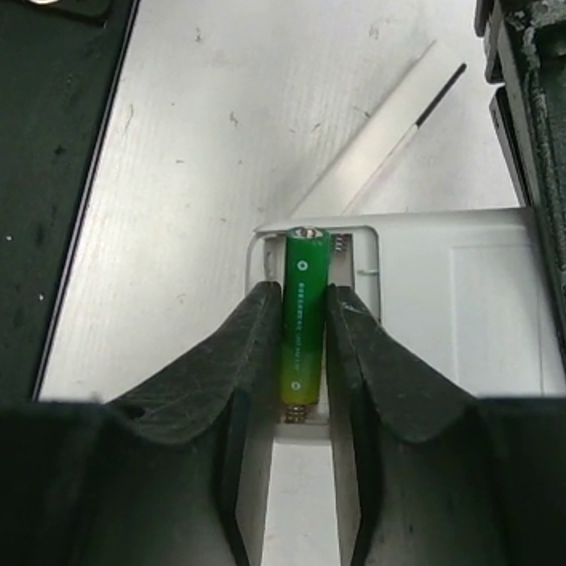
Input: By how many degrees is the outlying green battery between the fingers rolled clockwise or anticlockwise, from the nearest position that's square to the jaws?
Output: Clockwise by 3 degrees.
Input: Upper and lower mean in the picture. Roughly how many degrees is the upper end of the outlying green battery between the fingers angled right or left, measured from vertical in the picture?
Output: Right by 3 degrees.
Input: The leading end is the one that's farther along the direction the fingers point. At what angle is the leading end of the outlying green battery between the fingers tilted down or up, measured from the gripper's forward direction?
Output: Up by 47 degrees.
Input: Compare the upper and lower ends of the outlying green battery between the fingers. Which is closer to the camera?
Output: Upper.
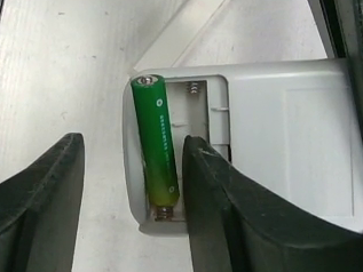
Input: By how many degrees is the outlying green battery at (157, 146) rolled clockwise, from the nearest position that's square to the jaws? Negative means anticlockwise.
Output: -9
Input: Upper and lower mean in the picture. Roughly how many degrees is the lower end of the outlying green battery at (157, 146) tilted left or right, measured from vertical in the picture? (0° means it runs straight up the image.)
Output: Right by 7 degrees.
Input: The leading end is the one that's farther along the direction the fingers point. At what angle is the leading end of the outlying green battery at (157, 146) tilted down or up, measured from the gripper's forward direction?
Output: Up by 54 degrees.
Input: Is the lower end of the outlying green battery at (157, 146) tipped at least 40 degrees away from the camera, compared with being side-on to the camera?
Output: No.
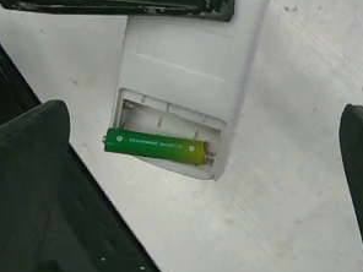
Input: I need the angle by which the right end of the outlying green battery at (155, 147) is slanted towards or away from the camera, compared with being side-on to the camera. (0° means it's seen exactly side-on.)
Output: Towards by 8 degrees.
